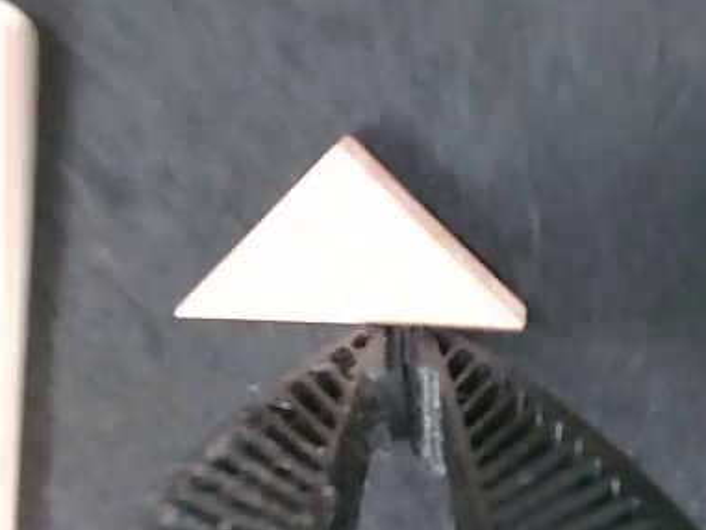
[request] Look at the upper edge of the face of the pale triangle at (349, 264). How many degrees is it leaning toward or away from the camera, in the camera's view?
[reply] Toward the camera by 29 deg.
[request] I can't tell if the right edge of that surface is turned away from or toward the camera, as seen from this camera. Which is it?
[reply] Toward the camera.
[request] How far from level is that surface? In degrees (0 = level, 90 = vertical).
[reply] 3 deg.
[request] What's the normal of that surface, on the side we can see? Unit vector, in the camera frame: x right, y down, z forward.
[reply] (-0.24, 0.47, -0.85)
